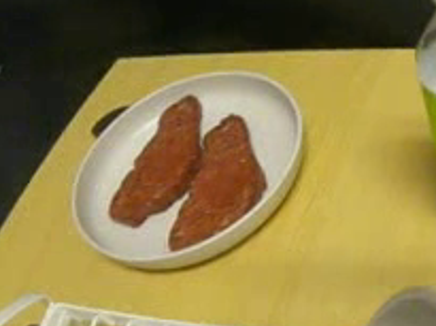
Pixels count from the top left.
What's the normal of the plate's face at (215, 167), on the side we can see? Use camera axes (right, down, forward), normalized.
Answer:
[-0.40, -0.62, -0.68]
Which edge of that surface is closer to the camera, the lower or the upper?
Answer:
Lower
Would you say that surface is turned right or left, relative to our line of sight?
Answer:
Left
